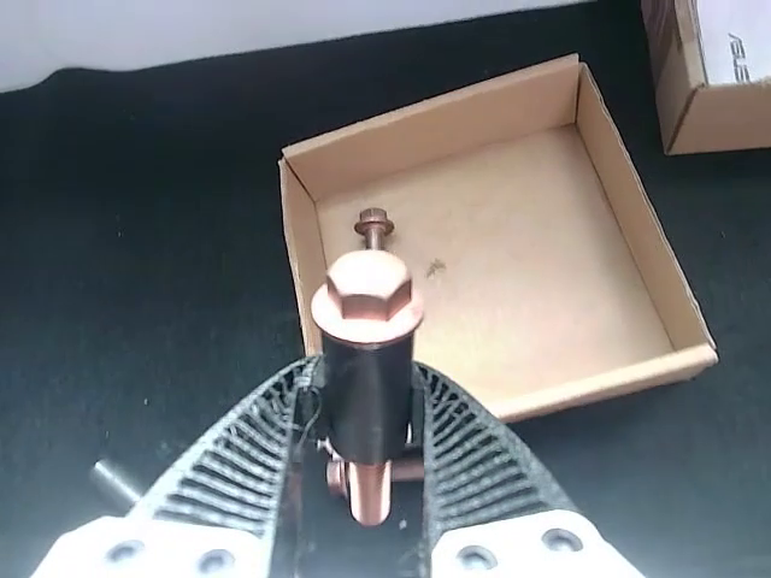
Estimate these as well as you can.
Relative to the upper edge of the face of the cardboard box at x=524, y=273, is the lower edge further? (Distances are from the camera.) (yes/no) no
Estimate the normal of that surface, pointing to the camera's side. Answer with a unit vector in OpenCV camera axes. x=-0.24, y=-0.29, z=-0.92
